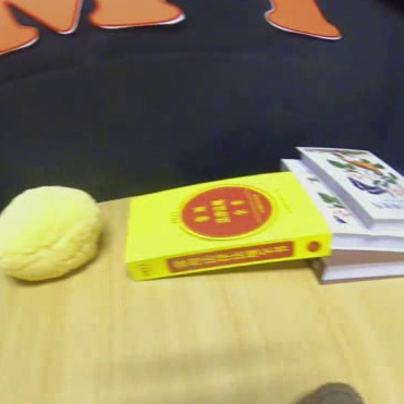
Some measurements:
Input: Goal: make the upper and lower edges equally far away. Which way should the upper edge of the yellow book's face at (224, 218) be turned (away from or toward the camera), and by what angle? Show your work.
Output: Normal (right, down, forward): [-0.19, -0.82, -0.54]
Result: Turn it toward the camera by 54°
